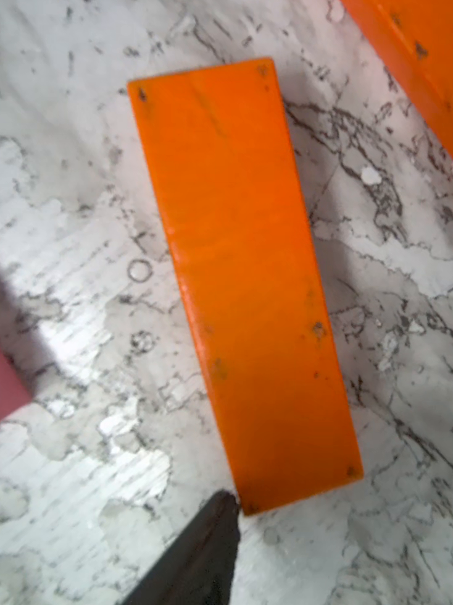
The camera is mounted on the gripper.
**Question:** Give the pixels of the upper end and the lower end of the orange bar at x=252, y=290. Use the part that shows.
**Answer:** x=196, y=67 and x=304, y=500

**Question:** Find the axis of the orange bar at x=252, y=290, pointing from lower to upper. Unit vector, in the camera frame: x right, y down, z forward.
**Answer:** x=-0.26, y=-0.96, z=-0.10

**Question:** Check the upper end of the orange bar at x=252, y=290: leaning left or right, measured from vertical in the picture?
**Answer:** left

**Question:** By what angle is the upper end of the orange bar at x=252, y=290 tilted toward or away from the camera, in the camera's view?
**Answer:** 7 degrees toward

